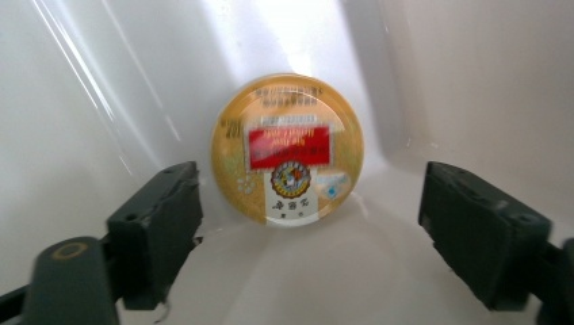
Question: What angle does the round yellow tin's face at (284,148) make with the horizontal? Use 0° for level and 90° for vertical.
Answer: 6 degrees

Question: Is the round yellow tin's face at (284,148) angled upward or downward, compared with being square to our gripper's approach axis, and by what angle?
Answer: Up by 7 degrees

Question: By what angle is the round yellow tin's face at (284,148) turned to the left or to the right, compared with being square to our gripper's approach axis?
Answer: Right by 6 degrees

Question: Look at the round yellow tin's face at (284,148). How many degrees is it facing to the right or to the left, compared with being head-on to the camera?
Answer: Right by 6 degrees

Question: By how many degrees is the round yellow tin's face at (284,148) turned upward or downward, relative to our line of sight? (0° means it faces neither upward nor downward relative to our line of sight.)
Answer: Down by 9 degrees

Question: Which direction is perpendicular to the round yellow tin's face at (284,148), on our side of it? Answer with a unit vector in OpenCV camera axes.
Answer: [0.11, 0.20, -0.97]

